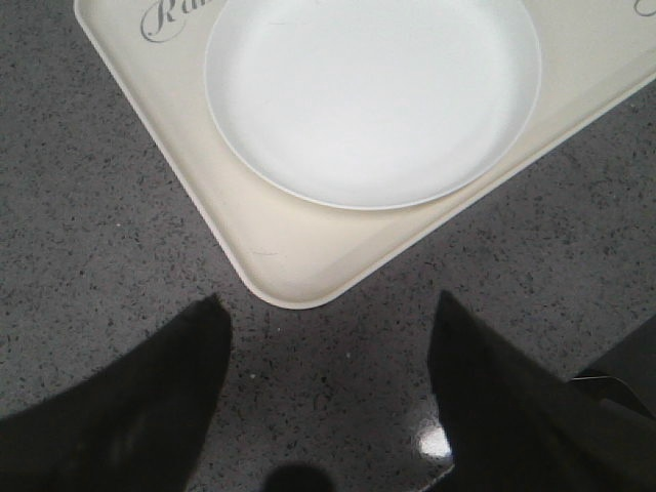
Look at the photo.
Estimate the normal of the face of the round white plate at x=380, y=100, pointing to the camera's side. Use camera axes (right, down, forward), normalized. (-0.07, -0.32, -0.95)
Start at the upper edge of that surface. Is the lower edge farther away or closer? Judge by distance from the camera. Closer
